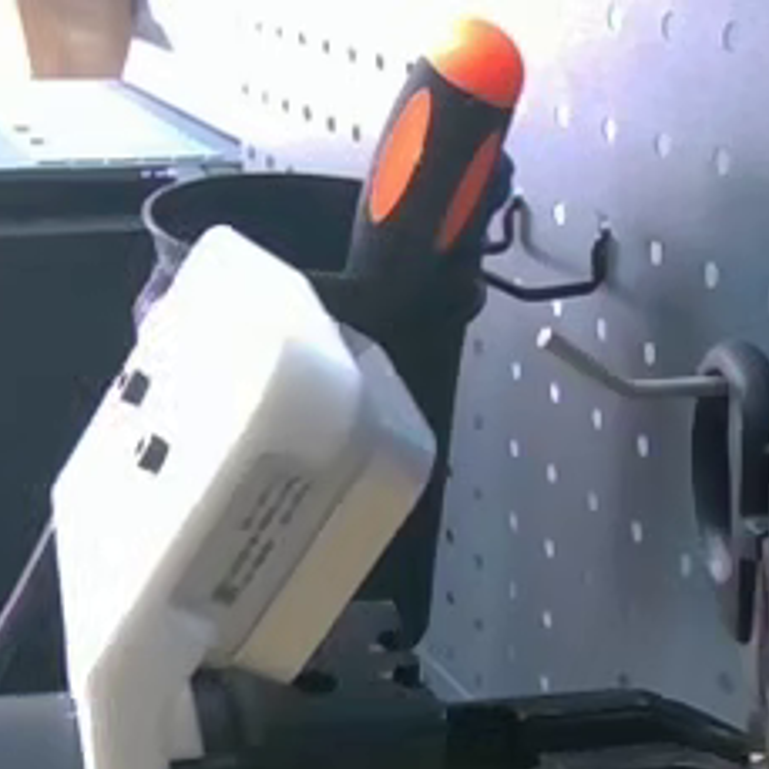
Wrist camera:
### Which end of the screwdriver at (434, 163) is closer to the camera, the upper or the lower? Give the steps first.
Ends: lower (373, 288); upper (498, 30)
Axis, upper to lower (right, down, forward): [-0.39, 0.70, 0.60]
Result: upper

